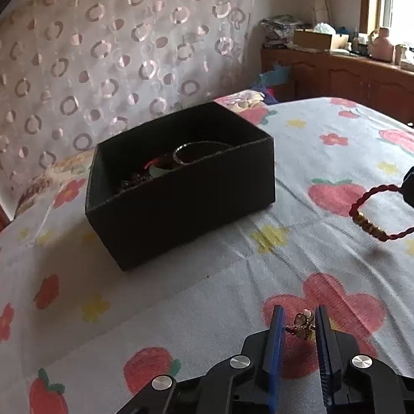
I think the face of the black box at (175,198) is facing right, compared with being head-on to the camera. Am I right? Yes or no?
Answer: yes
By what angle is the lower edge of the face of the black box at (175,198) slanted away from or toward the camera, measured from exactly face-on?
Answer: away from the camera by 31 deg
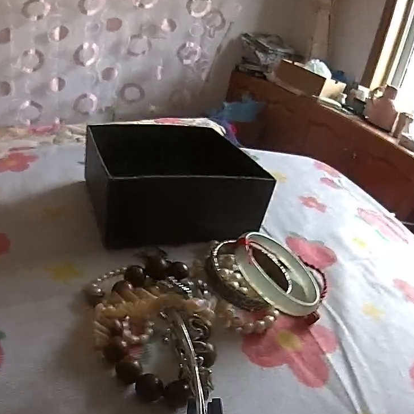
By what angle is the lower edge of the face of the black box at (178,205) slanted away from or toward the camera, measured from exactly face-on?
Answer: away from the camera by 31 deg
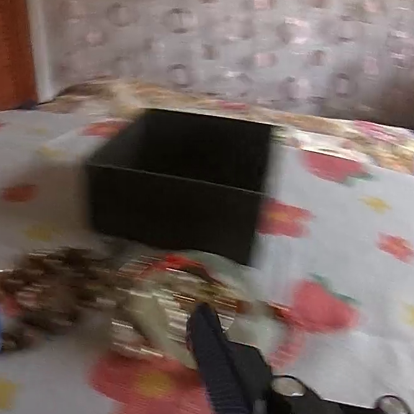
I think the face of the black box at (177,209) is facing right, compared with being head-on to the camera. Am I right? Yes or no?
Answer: no
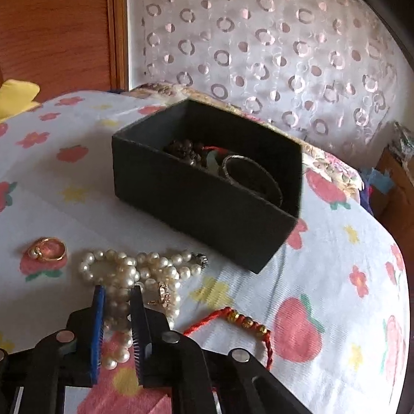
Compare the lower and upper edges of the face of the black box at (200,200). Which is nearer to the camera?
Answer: the upper edge
